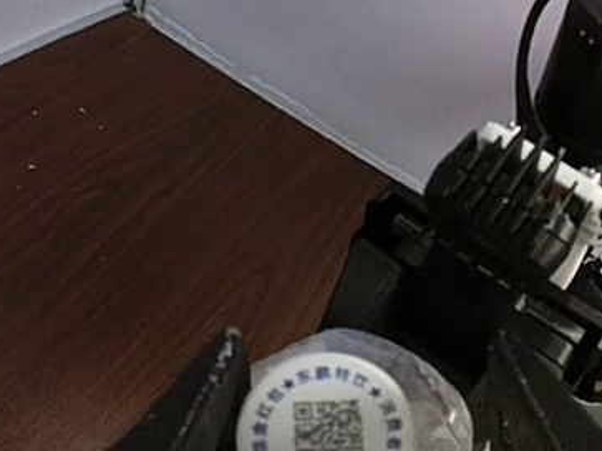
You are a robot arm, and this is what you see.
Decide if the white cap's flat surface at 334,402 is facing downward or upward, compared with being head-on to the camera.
Up

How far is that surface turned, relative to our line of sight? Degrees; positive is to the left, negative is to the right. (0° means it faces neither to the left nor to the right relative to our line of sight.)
3

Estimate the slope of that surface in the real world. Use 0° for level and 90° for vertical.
24°

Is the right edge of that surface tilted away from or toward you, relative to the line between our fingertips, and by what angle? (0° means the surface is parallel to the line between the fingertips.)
0°

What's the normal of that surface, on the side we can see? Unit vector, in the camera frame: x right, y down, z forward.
[-0.09, -0.53, -0.85]

